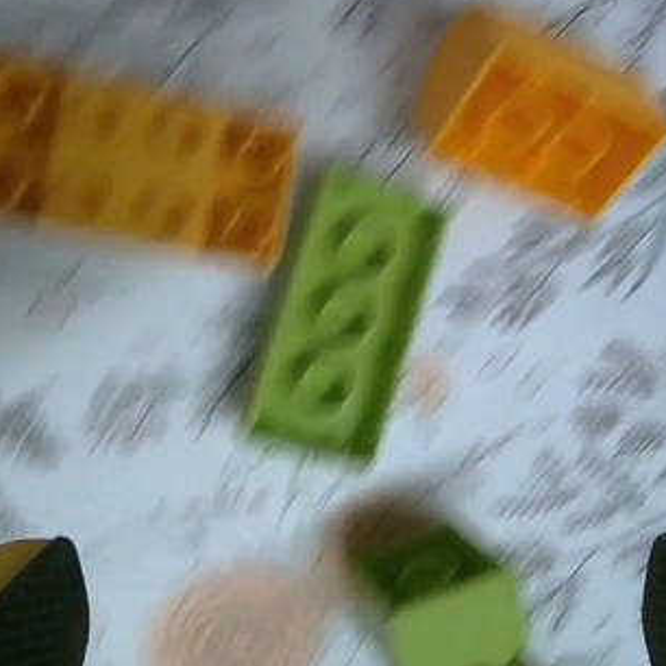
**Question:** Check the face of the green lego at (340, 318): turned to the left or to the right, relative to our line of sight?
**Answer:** To the right

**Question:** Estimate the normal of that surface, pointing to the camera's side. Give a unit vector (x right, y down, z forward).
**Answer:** x=0.27, y=0.12, z=-0.96

